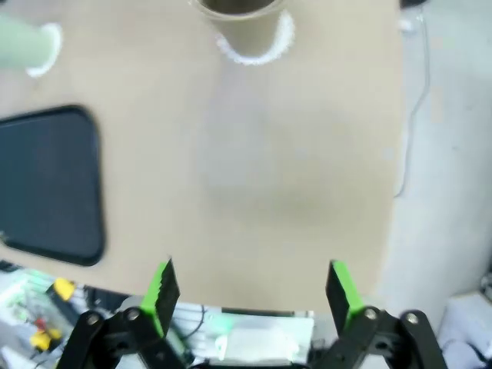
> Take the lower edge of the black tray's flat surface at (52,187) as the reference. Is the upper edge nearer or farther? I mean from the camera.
Nearer.
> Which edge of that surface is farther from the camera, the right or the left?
Left.
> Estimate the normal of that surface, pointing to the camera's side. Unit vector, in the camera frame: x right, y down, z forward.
(-0.09, 0.18, -0.98)
